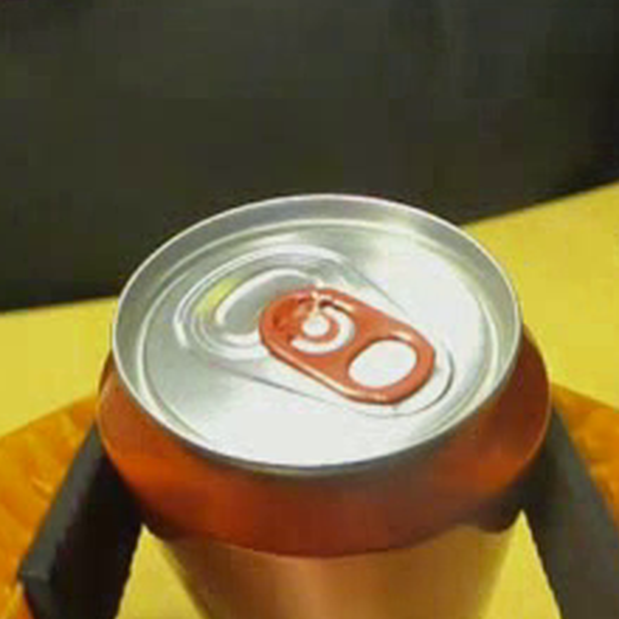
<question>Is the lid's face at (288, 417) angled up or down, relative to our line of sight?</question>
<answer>Up.</answer>
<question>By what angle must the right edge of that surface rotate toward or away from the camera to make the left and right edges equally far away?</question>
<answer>Turn it away from the camera by 7°.</answer>
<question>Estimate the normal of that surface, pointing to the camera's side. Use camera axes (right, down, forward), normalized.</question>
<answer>(-0.10, -0.45, -0.89)</answer>
